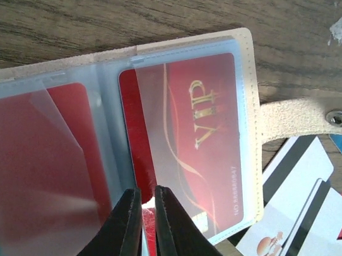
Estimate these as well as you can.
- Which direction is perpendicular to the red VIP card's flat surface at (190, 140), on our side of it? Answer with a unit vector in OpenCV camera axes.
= x=0.53, y=0.19, z=-0.83
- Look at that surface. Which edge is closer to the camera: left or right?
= left
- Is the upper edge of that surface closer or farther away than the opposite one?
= closer
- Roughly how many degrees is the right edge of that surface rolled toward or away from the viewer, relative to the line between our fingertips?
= 27° away
